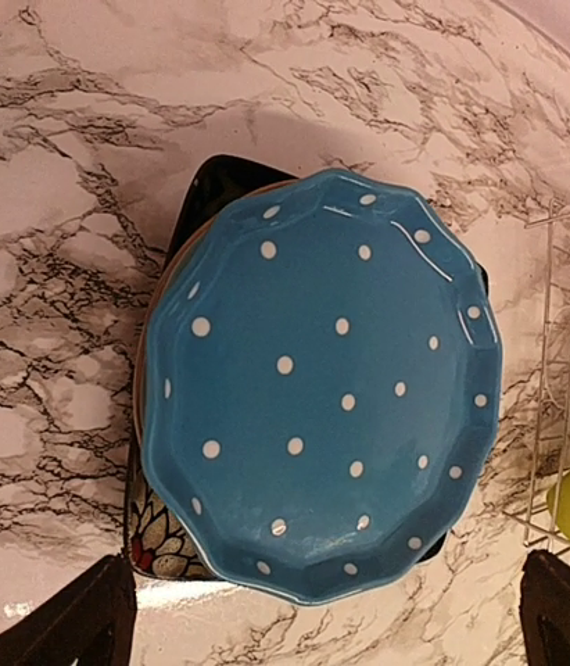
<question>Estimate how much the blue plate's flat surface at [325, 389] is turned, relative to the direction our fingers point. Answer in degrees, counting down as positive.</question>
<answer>-22</answer>
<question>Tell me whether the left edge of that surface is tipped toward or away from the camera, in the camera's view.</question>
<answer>toward</answer>
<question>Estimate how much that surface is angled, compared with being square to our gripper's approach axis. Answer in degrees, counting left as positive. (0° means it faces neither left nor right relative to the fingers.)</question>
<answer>-35</answer>
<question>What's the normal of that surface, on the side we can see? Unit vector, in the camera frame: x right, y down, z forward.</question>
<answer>x=0.47, y=0.00, z=-0.88</answer>
